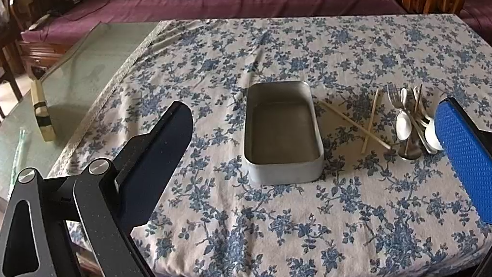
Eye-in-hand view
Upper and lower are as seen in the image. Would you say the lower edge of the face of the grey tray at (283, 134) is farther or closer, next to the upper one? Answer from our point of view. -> Closer.
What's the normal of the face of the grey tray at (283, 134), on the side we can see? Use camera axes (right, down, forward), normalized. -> x=-0.13, y=-0.66, z=-0.74
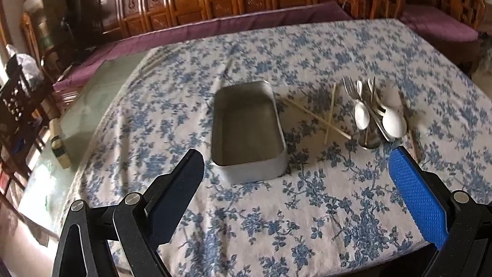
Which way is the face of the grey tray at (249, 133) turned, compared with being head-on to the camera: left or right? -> Left.
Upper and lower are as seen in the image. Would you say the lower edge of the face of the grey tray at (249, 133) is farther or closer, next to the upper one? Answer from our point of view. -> Closer.
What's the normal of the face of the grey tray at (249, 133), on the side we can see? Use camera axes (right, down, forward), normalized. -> x=-0.19, y=-0.63, z=-0.76
